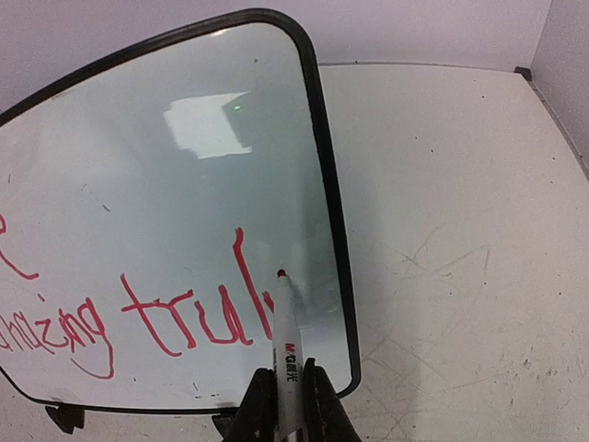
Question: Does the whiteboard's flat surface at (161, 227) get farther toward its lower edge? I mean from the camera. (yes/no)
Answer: Yes

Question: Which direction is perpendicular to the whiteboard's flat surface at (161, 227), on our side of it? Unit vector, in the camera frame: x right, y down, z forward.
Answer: (0.03, 0.40, -0.91)

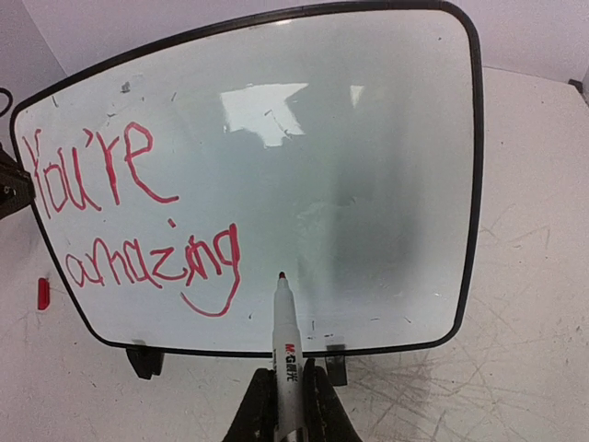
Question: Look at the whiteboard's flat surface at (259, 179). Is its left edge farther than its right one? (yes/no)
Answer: Yes

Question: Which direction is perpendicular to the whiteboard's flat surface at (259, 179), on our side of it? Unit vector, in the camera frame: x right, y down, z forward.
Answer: (-0.09, 0.42, -0.90)

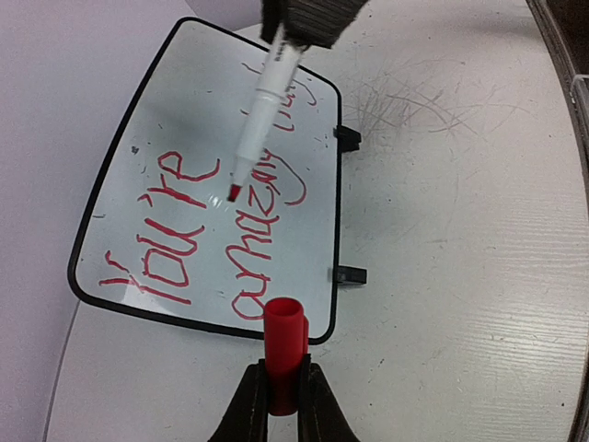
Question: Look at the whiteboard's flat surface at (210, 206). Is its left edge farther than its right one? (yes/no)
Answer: No

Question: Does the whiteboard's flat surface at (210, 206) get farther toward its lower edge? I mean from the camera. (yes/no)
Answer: No

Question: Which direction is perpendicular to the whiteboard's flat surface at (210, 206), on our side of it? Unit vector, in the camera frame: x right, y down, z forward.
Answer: (0.52, -0.29, -0.80)

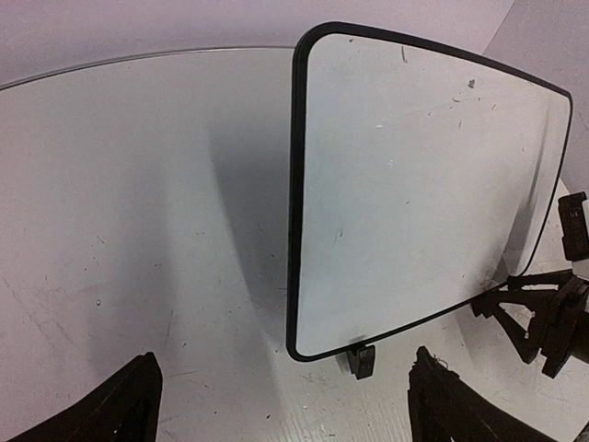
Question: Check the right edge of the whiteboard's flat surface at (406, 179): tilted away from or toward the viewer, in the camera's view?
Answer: Away from the viewer

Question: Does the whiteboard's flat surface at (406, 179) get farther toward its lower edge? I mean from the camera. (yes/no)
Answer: Yes

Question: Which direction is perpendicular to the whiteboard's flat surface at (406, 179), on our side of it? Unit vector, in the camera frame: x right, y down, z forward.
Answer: (0.40, 0.42, -0.81)

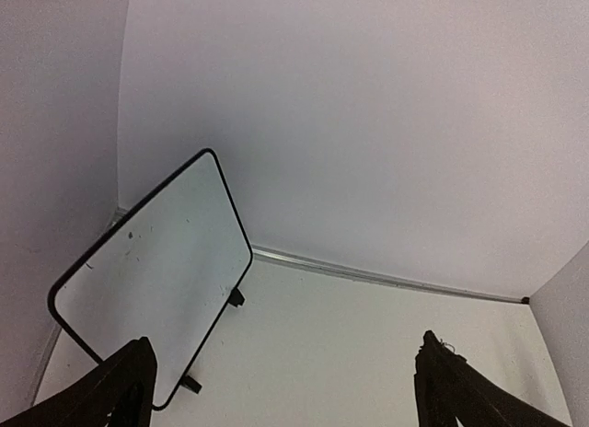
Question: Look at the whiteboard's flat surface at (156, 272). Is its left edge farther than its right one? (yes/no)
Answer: No

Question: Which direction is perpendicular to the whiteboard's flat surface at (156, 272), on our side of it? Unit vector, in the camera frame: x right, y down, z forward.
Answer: (0.93, 0.02, -0.36)

